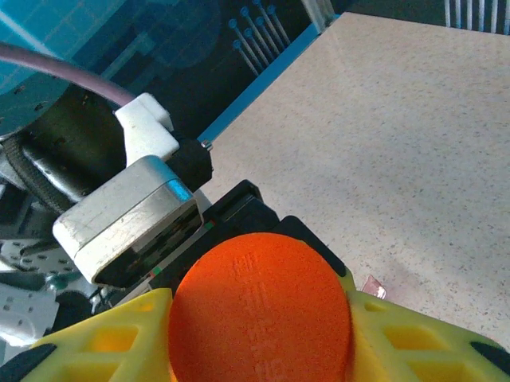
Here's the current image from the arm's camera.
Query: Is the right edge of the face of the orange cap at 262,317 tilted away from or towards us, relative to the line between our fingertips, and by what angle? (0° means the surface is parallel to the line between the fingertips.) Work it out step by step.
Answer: Normal (right, down, forward): (-0.05, -0.55, -0.83)
Line between the fingertips: (1.00, -0.01, -0.01)
Result: towards by 2 degrees
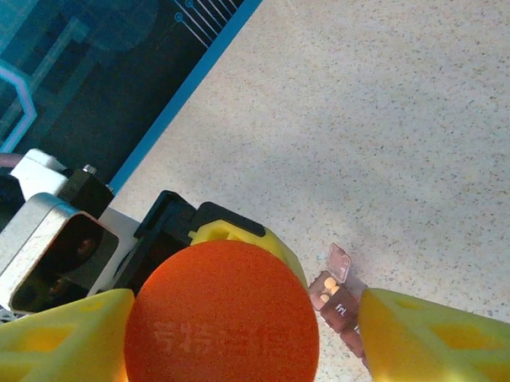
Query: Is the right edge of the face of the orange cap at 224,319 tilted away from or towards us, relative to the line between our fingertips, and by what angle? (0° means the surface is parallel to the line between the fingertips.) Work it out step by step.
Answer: Normal (right, down, forward): (-0.03, -0.38, -0.93)
Line between the fingertips: (1.00, -0.01, 0.03)
Result: towards by 3 degrees
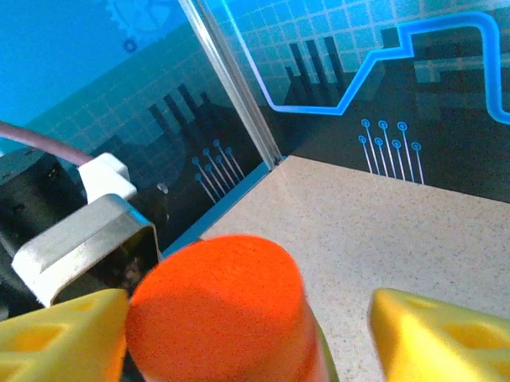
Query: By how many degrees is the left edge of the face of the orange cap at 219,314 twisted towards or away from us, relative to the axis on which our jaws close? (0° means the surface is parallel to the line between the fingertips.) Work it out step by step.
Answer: Normal (right, down, forward): (-0.14, -0.79, -0.59)
Line between the fingertips: (1.00, -0.01, 0.02)
Result: away by 8 degrees
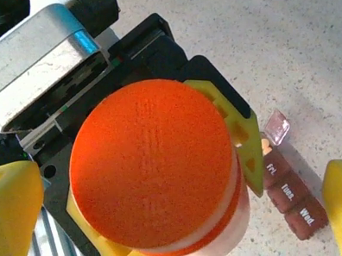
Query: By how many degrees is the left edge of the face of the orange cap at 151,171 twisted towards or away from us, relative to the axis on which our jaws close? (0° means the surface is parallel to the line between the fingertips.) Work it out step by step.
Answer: Normal (right, down, forward): (-0.16, -0.29, -0.95)
Line between the fingertips: (1.00, -0.01, -0.03)
Result: away by 7 degrees
